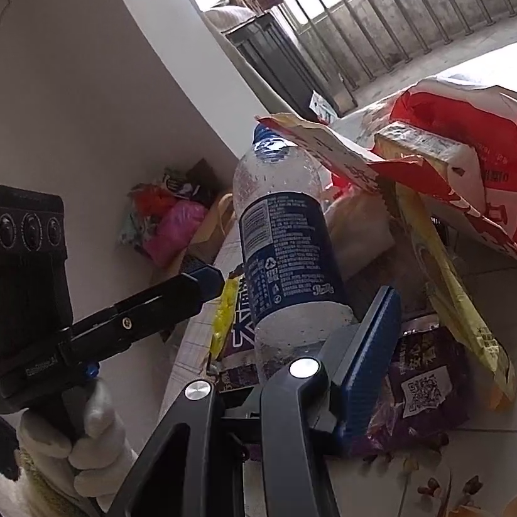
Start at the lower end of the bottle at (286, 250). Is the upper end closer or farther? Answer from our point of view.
Farther

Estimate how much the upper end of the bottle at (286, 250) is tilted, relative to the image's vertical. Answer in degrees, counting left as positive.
9

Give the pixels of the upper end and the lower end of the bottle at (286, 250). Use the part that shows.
(275, 123) and (313, 374)

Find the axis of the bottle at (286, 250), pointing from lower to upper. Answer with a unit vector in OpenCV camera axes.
(-0.07, -0.80, 0.60)

